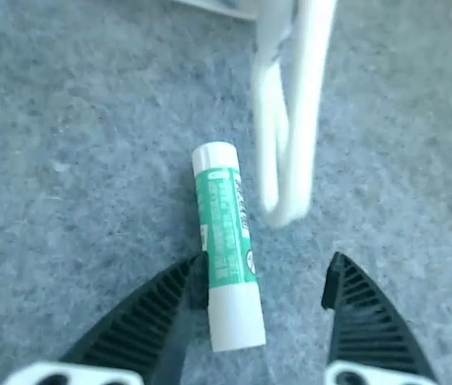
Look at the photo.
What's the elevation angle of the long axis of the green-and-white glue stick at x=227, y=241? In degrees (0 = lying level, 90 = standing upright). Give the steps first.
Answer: Ends: lower x=239, y=349; upper x=215, y=141
Axis, upper to lower (right, down, forward): (0.11, 0.92, -0.37)
Up: (0.14, -0.41, -0.90)
Result: 1 degree
